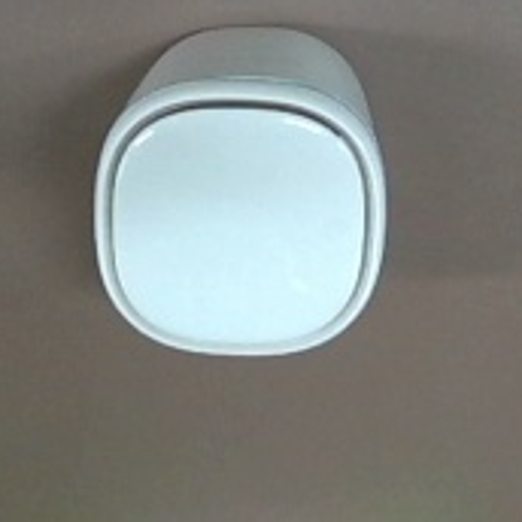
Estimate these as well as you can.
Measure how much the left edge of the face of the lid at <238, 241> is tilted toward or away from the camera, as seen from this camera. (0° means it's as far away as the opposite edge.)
4 deg away from the camera

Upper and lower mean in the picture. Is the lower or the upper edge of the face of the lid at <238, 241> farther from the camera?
The lower edge

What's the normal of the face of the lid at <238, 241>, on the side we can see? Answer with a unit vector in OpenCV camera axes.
(-0.05, 0.41, -0.91)

